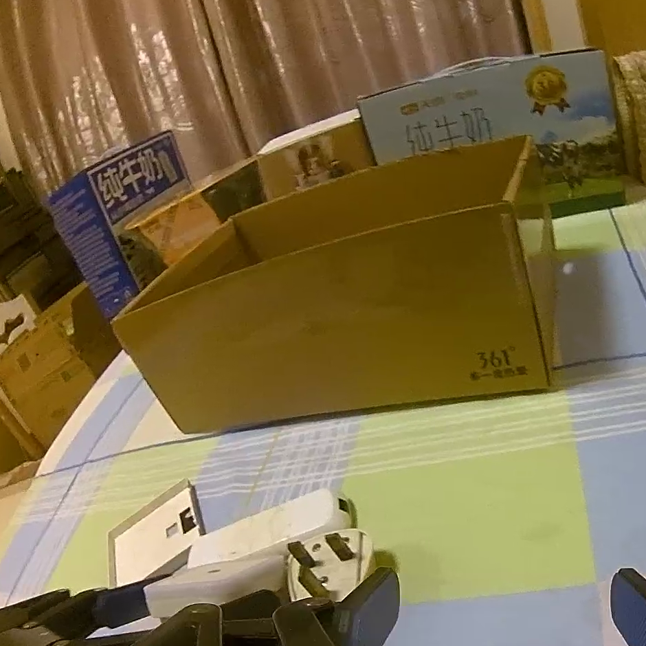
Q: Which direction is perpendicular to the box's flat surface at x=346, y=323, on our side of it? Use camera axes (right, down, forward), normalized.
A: (-0.35, 0.54, -0.76)
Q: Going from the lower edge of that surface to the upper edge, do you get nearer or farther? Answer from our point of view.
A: Nearer
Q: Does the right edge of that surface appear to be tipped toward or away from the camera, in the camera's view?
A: Toward
